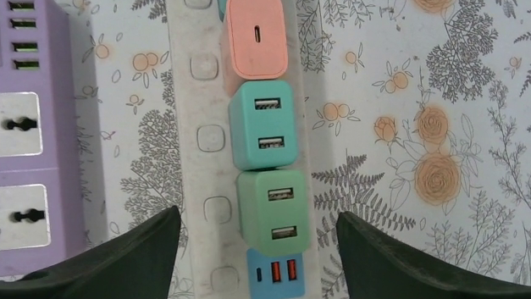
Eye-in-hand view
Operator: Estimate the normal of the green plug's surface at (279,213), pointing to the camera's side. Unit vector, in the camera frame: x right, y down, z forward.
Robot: [0.22, -0.08, -0.97]
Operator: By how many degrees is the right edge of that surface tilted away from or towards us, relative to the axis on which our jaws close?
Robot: away by 12 degrees
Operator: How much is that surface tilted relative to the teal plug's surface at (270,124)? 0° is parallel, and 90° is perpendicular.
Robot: 2 degrees
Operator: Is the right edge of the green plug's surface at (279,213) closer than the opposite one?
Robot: no
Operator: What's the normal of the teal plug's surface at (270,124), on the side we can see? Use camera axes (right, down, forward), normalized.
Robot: [0.18, -0.08, -0.98]
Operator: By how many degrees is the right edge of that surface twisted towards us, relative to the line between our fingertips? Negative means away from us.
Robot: -10
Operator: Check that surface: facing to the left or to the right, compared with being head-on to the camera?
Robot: right
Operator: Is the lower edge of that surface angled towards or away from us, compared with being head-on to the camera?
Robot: towards
